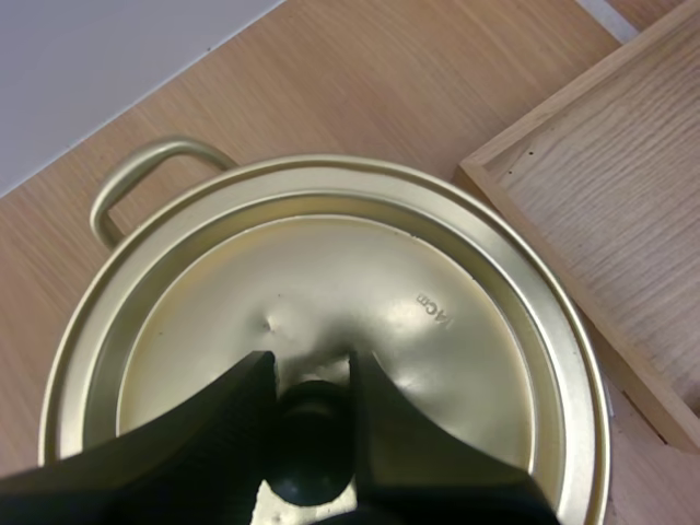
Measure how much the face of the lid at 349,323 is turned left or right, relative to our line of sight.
Left by 3°.
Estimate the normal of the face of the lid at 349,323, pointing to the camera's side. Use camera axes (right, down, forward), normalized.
x=-0.06, y=-0.10, z=-0.99
